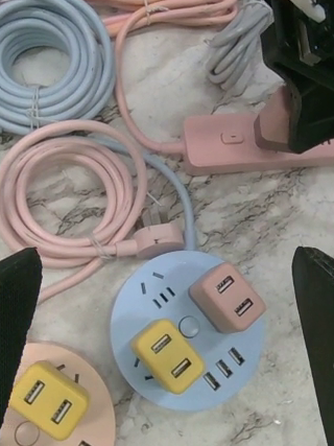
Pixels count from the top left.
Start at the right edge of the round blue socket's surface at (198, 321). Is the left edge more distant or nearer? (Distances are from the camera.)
Nearer

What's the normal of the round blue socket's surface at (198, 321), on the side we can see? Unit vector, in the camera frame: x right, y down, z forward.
x=0.15, y=-0.25, z=-0.96

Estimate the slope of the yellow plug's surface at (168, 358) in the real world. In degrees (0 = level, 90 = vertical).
1°

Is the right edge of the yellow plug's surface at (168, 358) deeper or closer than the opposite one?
Deeper

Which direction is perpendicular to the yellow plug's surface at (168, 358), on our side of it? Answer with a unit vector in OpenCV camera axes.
x=0.17, y=-0.25, z=-0.95

